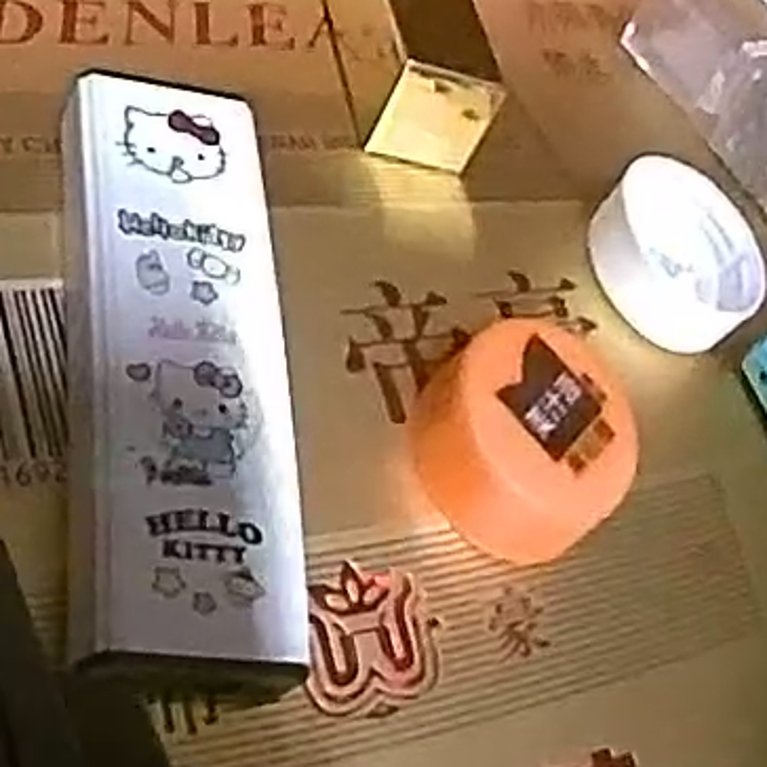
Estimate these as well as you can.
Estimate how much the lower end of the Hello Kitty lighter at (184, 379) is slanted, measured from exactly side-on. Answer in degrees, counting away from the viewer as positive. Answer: -31
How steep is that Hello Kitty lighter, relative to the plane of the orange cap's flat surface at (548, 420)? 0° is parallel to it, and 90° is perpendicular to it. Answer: 1°
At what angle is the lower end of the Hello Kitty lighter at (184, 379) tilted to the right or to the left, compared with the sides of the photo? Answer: 6° right
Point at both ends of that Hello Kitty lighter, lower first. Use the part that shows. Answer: (206, 698) and (145, 62)
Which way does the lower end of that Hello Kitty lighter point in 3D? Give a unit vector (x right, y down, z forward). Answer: (0.17, 0.87, -0.46)
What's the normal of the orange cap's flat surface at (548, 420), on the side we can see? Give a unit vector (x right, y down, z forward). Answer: (0.47, -0.46, -0.75)
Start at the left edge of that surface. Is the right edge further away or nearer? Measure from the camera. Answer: further away
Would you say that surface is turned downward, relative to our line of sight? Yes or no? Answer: no
